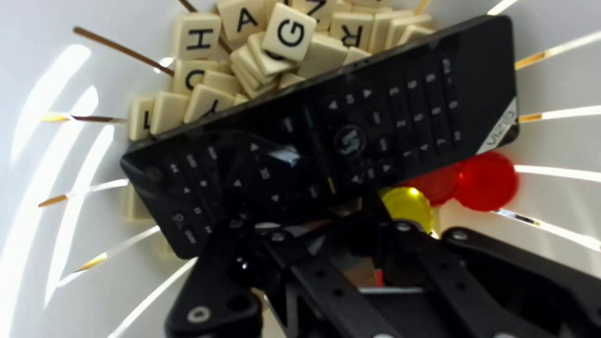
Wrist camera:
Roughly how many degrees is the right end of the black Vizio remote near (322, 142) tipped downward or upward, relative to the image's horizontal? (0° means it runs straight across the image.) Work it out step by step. Ends: right (526, 72); left (137, 206)
Result: 19° upward
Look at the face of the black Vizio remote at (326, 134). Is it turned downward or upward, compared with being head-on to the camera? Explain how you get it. Normal (right, down, forward): (0.10, 0.30, -0.95)
Result: downward
